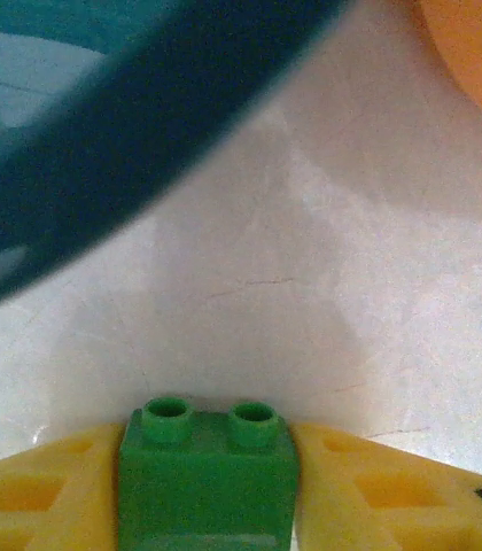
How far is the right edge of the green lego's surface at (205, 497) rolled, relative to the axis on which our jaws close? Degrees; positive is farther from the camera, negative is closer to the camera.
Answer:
3
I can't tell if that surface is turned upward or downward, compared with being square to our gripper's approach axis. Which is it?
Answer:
up
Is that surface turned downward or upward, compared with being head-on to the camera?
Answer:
down
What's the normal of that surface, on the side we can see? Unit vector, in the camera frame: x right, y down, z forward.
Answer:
[0.14, 0.16, -0.98]
